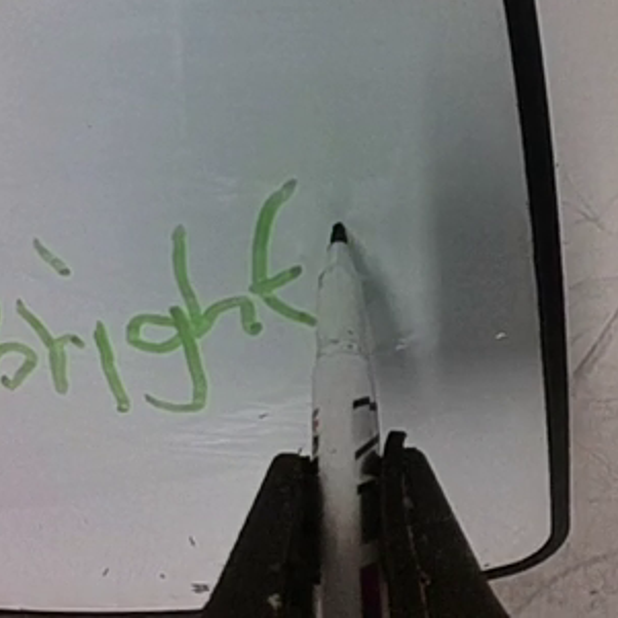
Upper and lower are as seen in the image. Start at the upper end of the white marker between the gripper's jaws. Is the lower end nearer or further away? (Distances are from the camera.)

Nearer

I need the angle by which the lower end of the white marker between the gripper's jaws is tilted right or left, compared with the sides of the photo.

1° right

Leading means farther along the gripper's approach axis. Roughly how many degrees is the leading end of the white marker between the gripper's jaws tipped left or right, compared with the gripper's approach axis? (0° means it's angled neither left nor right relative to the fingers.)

1° left

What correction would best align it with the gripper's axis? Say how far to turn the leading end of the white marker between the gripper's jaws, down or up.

Turn it 8° up

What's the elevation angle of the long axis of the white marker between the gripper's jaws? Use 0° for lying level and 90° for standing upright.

32°

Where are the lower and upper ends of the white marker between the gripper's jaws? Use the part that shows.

(350,617) and (342,224)

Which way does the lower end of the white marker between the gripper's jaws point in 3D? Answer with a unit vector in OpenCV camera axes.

[-0.03, 0.54, -0.84]

